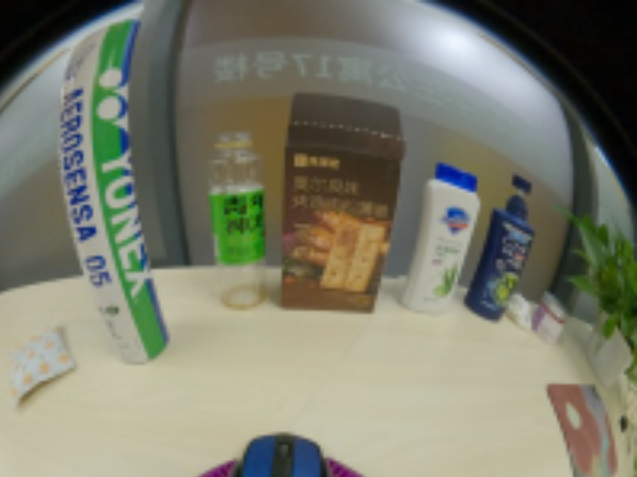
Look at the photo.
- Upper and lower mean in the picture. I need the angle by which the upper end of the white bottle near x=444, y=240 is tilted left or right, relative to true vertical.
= right by 1°
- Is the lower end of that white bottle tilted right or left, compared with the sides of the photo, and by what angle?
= left by 15°
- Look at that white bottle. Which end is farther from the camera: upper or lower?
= the lower end
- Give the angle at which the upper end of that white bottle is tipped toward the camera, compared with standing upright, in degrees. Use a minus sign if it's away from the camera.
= -2
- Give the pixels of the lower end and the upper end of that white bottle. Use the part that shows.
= x=421, y=313 and x=458, y=169
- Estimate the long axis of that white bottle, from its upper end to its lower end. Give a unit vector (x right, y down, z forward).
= [-0.11, 0.94, 0.31]
